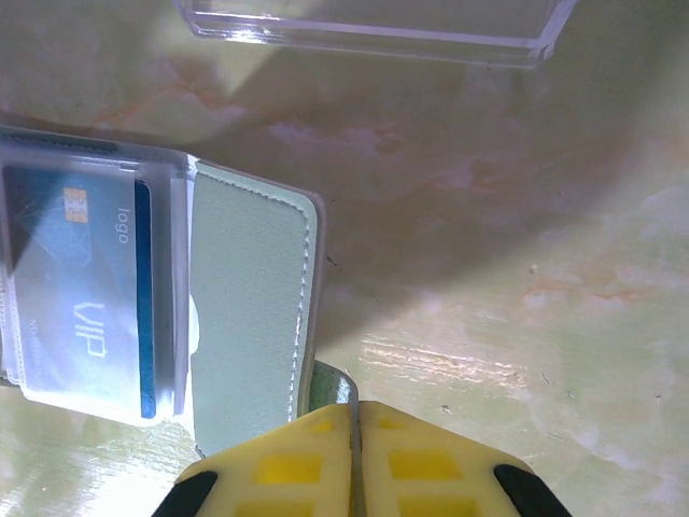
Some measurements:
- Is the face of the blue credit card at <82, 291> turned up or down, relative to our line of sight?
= down
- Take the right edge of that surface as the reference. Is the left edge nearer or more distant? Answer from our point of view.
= more distant
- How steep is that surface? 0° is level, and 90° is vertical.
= 0 degrees
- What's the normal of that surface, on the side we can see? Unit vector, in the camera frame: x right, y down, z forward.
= x=-0.21, y=0.25, z=-0.95
